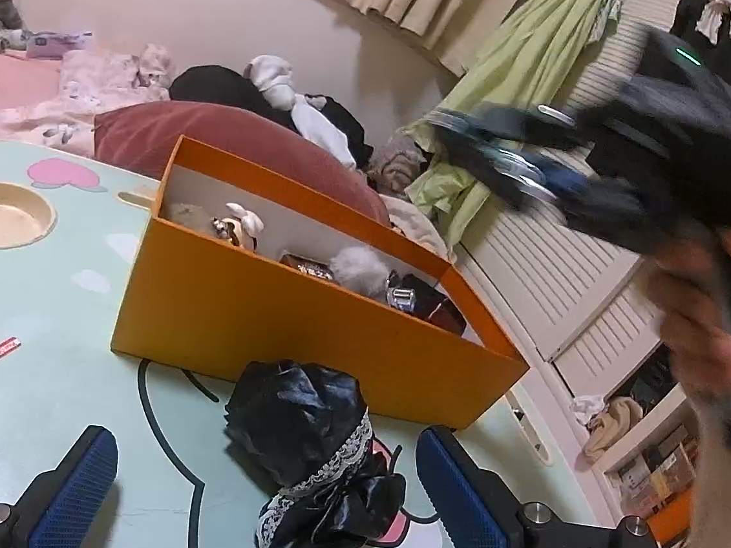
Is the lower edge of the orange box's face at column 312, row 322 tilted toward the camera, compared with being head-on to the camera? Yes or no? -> No
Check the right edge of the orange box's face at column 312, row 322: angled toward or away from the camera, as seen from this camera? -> Away from the camera
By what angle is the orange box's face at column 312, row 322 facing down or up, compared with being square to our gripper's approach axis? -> Down by 26°
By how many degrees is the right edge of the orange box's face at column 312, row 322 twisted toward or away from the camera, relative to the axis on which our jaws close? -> Away from the camera by 5°
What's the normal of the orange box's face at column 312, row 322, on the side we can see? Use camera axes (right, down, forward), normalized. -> [0.28, 0.57, -0.77]
